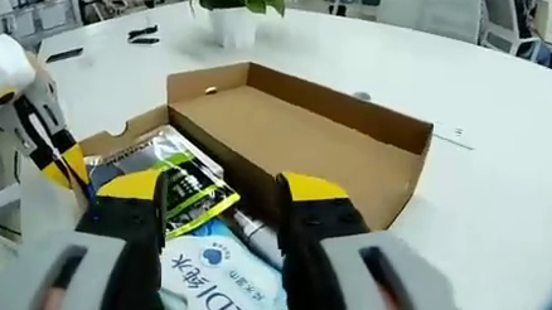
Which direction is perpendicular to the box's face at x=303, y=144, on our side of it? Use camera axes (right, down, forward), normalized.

[0.17, -0.83, -0.54]

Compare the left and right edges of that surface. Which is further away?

right

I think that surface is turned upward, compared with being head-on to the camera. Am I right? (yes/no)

yes

